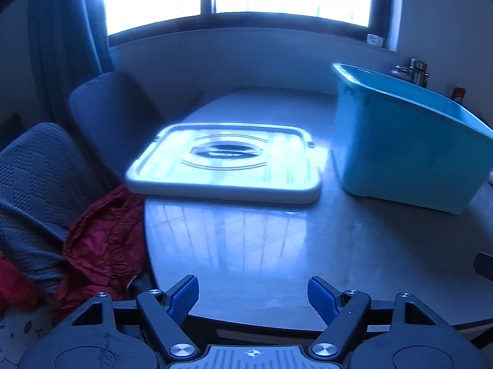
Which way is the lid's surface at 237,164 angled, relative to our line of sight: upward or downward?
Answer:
up
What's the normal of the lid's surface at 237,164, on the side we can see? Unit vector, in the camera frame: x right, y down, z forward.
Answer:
[0.00, -0.81, -0.59]
